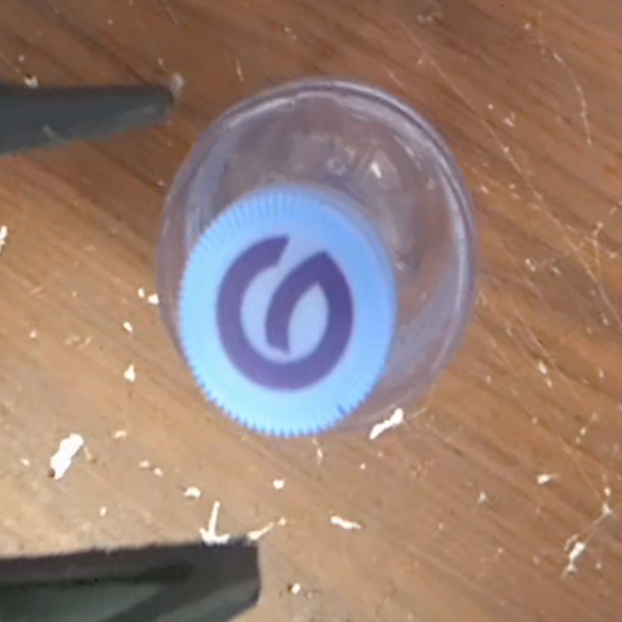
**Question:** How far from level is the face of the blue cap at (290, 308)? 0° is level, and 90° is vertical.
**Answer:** 5 deg

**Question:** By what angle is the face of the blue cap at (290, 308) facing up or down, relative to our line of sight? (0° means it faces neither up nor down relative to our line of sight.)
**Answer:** 4 deg down

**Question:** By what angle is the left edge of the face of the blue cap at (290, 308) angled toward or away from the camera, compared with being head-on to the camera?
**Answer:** 5 deg away

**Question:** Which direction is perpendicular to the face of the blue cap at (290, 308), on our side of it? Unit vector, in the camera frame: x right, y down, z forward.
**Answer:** (-0.06, 0.08, -1.00)

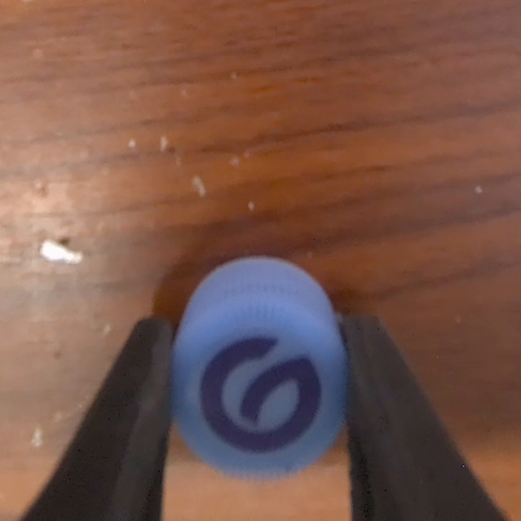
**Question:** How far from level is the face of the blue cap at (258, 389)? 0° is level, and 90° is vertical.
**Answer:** 5 deg

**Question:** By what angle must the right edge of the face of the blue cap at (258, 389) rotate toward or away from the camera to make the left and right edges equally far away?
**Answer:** turn it 5 deg toward the camera

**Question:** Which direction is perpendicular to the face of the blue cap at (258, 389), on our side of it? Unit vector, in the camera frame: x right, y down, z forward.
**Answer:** (0.08, 0.39, -0.92)

